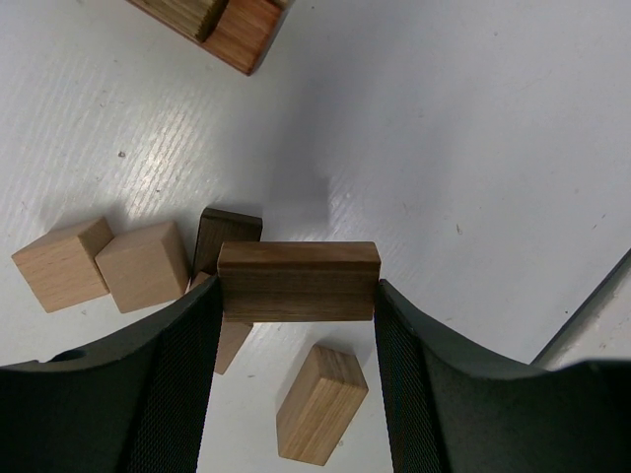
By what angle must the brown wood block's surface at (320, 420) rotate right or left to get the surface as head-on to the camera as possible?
turn it left by 9°
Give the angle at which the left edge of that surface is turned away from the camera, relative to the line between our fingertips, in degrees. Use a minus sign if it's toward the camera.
-6
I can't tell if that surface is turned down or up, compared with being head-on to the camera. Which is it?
down
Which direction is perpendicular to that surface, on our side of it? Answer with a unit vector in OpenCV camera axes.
[0.10, 0.31, -0.95]
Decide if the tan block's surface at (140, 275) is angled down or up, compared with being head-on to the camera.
down
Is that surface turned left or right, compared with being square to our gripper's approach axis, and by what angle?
right by 10°
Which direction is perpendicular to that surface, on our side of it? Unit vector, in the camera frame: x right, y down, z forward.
[0.14, 0.30, -0.94]
